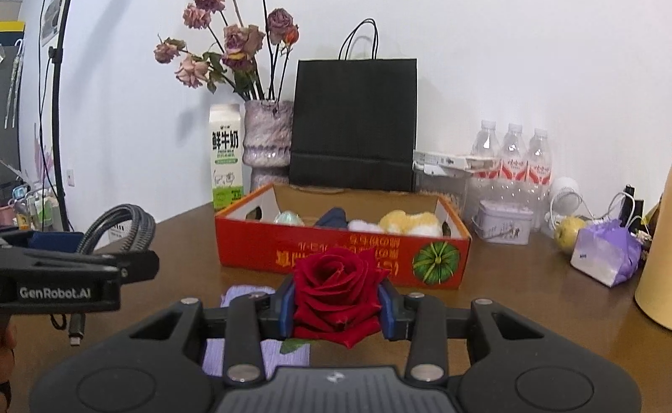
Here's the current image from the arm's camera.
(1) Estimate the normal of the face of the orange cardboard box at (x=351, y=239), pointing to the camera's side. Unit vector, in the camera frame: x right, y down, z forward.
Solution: x=-0.15, y=0.30, z=-0.94
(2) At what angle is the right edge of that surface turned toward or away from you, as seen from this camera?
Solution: 7° toward.
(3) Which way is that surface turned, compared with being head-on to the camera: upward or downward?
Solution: Down.
